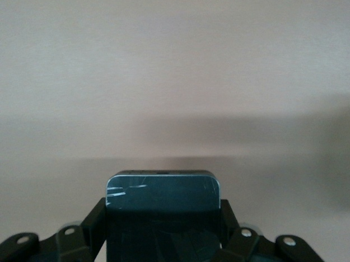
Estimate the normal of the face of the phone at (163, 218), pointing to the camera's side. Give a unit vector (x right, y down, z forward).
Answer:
[0.02, -0.01, -1.00]
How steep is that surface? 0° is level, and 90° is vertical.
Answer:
10°
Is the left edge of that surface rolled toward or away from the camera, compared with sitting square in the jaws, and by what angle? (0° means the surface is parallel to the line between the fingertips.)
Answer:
toward by 2°
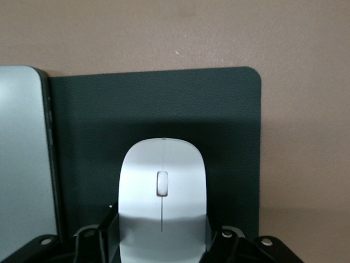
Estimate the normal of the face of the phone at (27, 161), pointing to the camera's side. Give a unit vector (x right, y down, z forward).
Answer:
[-0.02, 0.13, -0.99]
